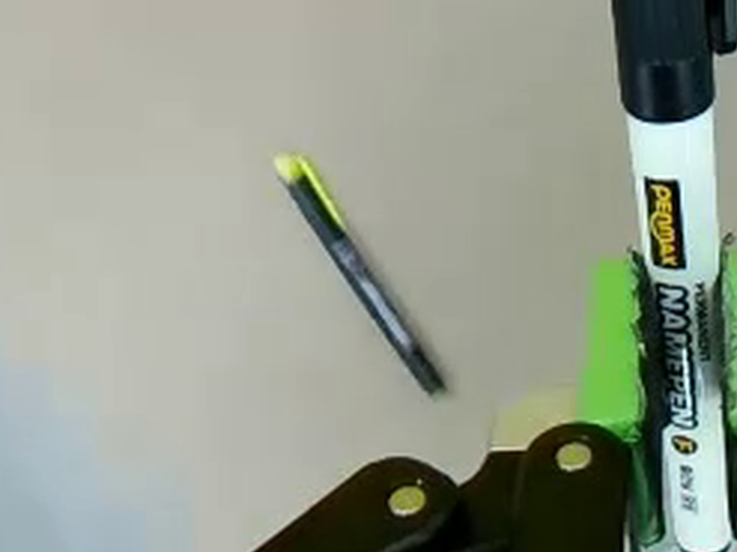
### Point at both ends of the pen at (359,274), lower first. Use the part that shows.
(439,394) and (282,152)

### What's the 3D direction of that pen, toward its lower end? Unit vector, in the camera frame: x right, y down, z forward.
[0.52, 0.81, 0.25]

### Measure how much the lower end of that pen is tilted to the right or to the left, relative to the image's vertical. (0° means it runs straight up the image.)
33 deg right

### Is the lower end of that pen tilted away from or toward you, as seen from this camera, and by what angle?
14 deg away

